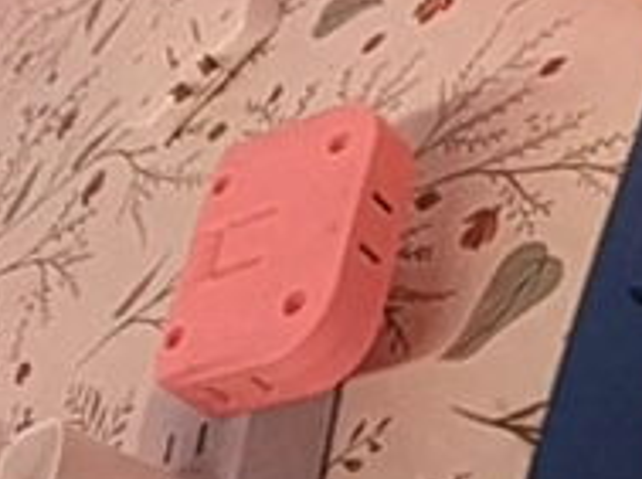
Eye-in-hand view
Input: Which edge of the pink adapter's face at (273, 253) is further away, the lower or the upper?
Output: The upper edge.
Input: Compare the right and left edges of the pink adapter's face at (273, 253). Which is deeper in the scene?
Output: The left edge.
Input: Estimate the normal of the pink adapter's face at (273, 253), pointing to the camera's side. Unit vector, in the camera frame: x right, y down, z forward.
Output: [-0.62, -0.51, -0.59]
